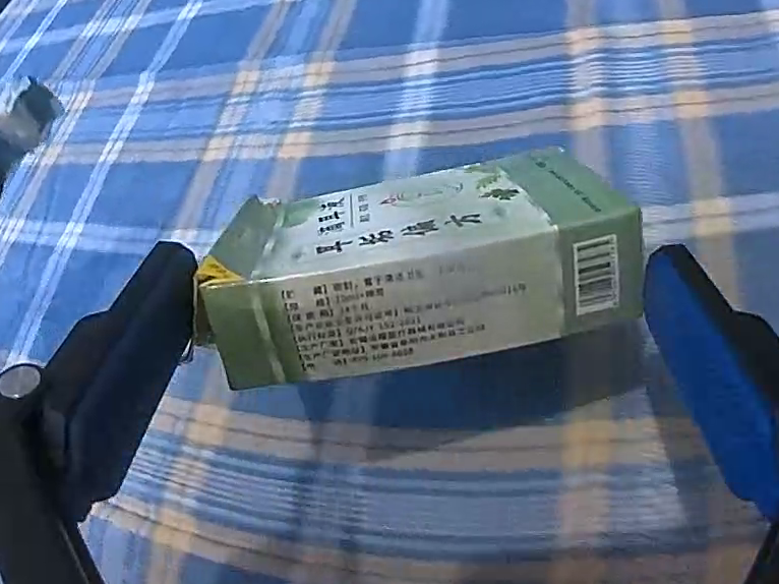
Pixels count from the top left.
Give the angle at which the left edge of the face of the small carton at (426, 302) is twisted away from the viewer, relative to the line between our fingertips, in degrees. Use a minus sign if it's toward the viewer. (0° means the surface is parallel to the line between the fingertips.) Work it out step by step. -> Normal (right, down, forward): [0.03, 0.36, -0.93]
Line between the fingertips: [1.00, 0.01, -0.05]
Result: -5
